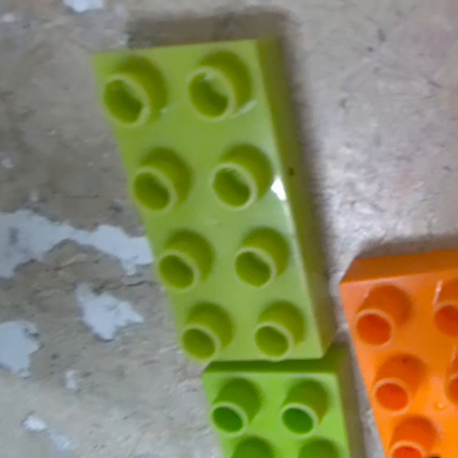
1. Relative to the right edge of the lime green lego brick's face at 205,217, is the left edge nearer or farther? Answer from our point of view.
farther
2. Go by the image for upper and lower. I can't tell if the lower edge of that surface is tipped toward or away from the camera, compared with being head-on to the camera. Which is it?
away
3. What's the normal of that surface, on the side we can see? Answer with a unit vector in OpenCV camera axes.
[-0.46, 0.42, -0.78]
